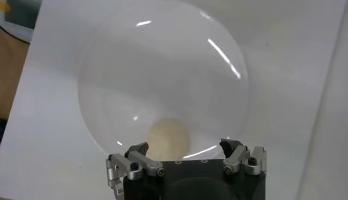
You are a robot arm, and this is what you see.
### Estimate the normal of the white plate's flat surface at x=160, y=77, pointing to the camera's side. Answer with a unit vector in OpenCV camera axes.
x=0.12, y=0.02, z=-0.99

